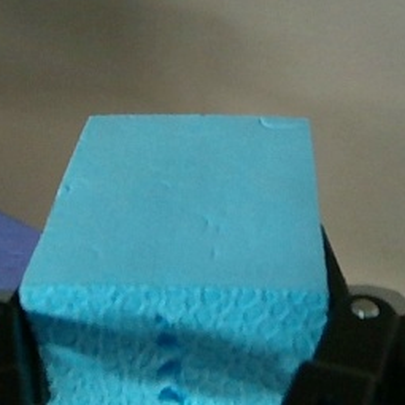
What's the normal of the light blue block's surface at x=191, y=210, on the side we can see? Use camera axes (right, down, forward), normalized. x=-0.04, y=-0.77, z=-0.64
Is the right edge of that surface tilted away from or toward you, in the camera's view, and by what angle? 4 degrees toward me.
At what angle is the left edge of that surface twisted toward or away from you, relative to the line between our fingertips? 0 degrees.
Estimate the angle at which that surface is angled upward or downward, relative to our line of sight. 50 degrees upward.
